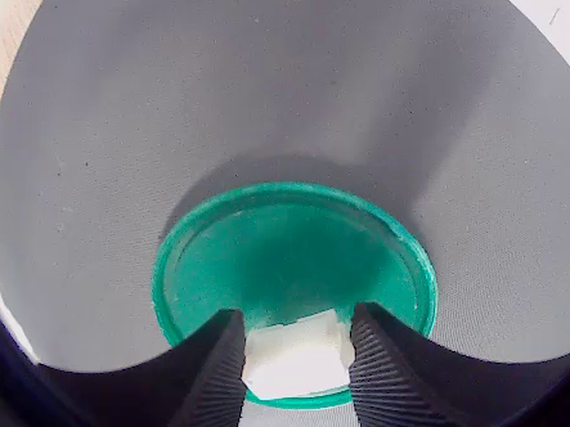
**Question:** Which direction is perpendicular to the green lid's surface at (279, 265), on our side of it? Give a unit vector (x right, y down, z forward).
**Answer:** [-0.07, 0.20, -0.98]

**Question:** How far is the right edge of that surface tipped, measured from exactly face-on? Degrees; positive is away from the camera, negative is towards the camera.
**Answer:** -5

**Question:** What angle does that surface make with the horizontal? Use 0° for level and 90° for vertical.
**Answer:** 2°.

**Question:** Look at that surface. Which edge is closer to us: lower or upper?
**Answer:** The upper edge.

